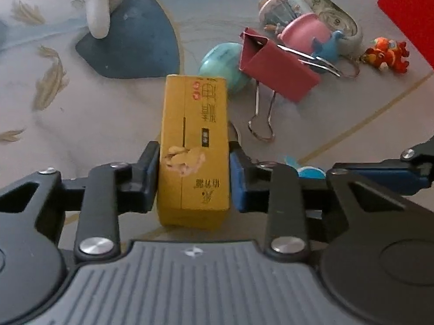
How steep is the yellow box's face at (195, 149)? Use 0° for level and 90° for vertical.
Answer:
7 deg.
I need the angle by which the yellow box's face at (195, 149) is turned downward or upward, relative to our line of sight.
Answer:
25 deg up.
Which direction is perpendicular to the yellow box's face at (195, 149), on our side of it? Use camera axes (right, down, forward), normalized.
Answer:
[0.10, -0.39, -0.91]
